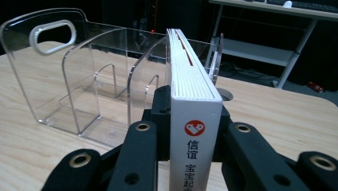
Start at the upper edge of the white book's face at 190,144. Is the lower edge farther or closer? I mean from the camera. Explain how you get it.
Normal (right, down, forward): [0.03, 0.40, -0.91]
Result: farther
